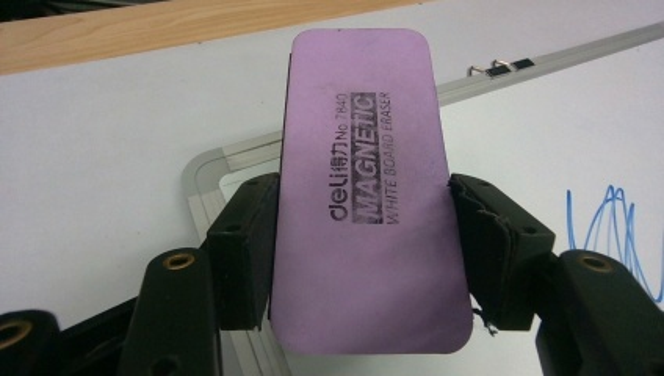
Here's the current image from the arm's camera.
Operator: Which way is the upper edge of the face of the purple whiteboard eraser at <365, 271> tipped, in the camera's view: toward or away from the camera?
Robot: Away
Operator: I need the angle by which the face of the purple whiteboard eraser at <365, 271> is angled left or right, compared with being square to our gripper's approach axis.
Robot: Left by 3 degrees
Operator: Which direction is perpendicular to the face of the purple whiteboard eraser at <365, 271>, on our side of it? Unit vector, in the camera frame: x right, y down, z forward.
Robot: (-0.05, -0.38, -0.92)
